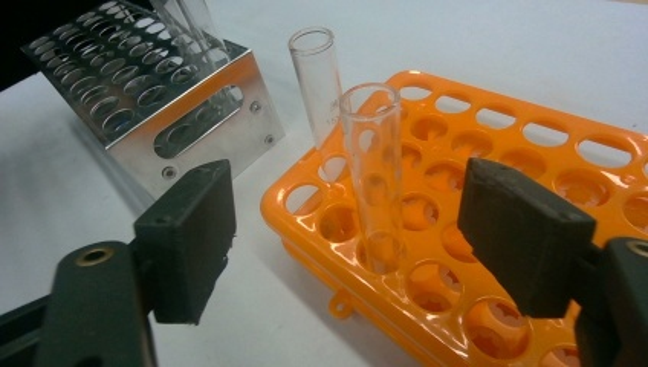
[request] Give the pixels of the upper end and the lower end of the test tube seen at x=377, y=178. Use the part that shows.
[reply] x=367, y=83 and x=386, y=273
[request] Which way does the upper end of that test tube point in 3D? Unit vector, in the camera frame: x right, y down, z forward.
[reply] [-0.18, -0.72, -0.67]
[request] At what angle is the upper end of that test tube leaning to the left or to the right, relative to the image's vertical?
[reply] 6° left
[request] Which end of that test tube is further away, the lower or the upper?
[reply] Lower
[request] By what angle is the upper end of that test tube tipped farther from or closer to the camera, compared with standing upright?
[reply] 8° farther
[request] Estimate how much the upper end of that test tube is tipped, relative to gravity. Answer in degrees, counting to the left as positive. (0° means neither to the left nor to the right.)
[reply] -2
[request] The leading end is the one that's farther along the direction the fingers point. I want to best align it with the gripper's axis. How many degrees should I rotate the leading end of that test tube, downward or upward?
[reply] Turn it 64° up
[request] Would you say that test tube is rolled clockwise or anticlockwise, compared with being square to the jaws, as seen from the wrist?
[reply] Anticlockwise
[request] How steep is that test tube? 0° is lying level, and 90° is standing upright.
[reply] 82°
